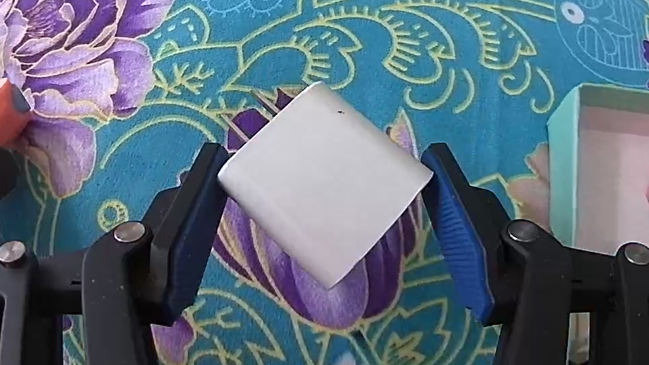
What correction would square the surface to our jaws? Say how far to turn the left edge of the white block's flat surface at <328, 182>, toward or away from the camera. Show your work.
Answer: Normal (right, down, forward): [0.02, -0.22, -0.97]
Line between the fingertips: [1.00, 0.00, 0.01]
Result: 0°
